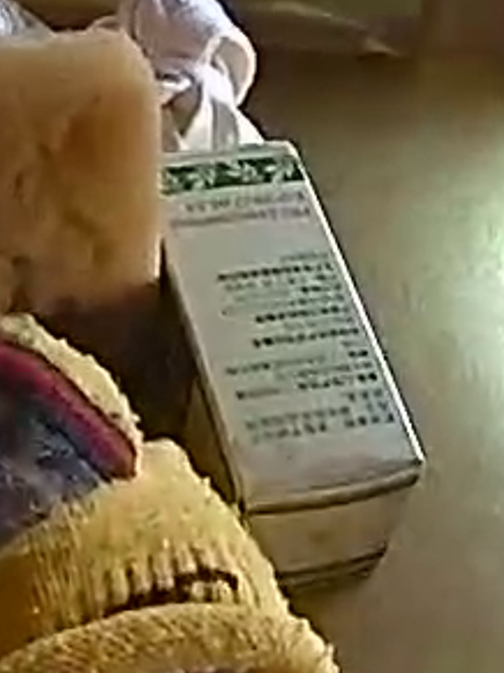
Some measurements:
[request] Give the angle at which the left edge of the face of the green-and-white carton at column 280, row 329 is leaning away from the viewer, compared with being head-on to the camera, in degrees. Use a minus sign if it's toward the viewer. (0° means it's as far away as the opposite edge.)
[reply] -14
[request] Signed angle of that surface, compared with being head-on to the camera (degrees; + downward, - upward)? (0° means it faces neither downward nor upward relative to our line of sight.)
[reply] -39
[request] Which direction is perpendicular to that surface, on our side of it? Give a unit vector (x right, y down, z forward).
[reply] x=0.18, y=-0.61, z=-0.77
